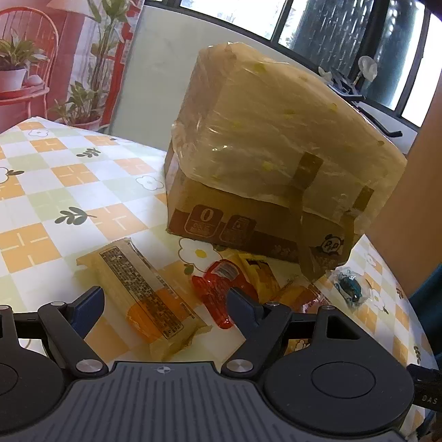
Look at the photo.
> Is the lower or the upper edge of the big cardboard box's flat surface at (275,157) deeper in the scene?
lower
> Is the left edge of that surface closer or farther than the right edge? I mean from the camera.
closer
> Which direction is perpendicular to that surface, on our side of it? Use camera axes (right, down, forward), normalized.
(0.15, 0.63, -0.77)
